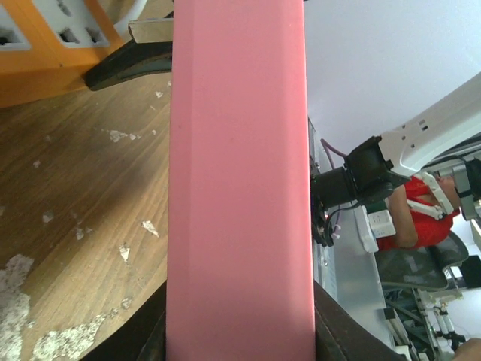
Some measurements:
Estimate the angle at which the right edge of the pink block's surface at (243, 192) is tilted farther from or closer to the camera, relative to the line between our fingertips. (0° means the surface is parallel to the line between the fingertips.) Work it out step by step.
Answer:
Normal (right, down, forward): (0.00, -0.15, -0.99)
Line between the fingertips: (1.00, -0.01, 0.00)
Result: 0 degrees
